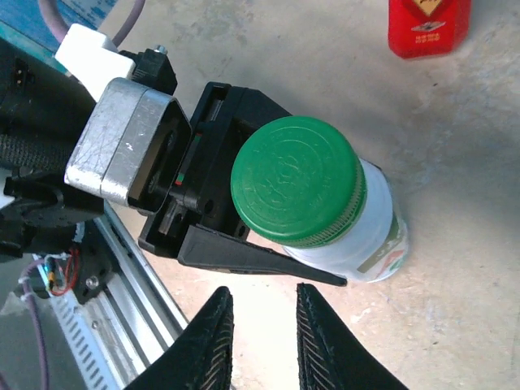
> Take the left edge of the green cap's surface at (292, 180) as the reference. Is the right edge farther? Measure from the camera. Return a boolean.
false
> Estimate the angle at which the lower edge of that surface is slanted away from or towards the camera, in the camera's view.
14 degrees towards
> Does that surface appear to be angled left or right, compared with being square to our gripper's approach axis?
left
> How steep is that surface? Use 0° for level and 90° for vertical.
7 degrees
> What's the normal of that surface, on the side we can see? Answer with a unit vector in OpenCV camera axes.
[-0.30, -0.19, -0.93]
